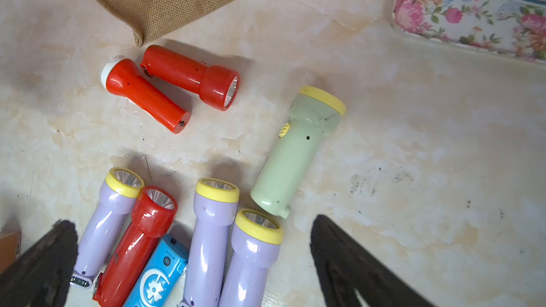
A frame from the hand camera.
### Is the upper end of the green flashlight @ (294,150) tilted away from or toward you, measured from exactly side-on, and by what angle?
toward by 1 deg

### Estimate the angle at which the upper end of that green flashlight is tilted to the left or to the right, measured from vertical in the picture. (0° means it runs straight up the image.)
right by 29 deg

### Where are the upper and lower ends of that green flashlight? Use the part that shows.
(326,92) and (262,208)

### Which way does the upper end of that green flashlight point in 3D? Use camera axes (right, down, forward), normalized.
x=0.51, y=-0.86, z=-0.06

